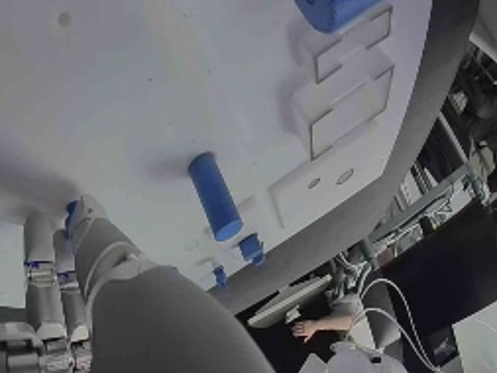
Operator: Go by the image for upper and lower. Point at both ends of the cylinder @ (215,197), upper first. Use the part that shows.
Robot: (197,157) and (231,237)
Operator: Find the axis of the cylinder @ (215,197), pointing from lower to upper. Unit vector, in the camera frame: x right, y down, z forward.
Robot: x=-0.45, y=-0.77, z=0.46
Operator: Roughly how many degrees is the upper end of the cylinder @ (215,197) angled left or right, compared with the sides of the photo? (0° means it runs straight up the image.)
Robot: 23° left
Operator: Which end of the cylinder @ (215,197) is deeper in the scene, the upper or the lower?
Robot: the upper end
